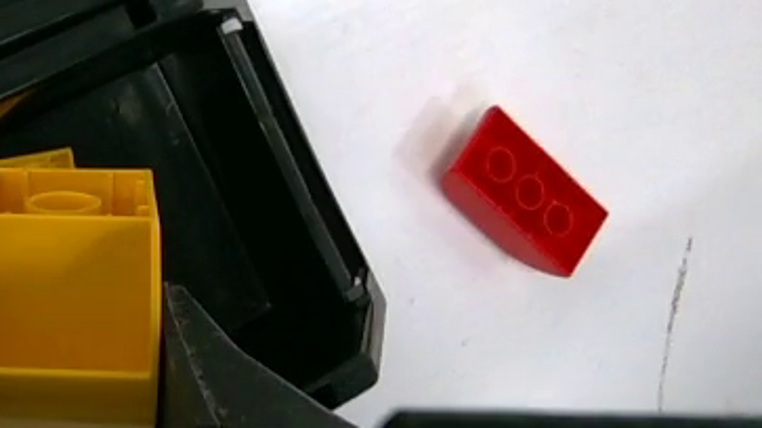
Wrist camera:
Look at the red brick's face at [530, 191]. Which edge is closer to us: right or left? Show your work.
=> Normal (right, down, forward): x=0.53, y=-0.03, z=-0.85
Result: left
